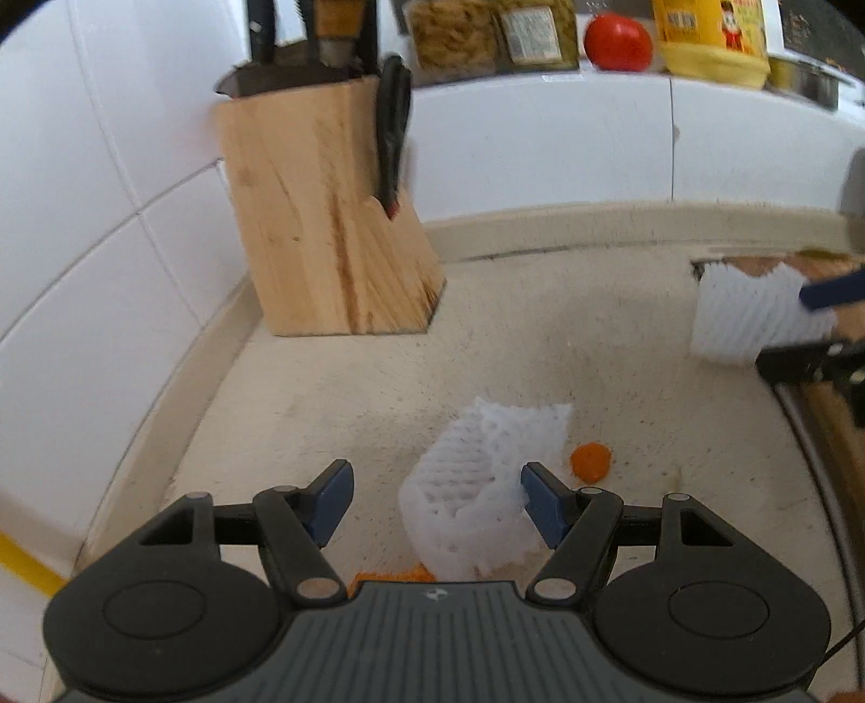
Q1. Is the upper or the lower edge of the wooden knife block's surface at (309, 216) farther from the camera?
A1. lower

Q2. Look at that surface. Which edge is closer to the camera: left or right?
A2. right

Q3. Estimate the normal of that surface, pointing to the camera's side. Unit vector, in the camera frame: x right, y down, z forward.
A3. x=-0.22, y=0.67, z=-0.71

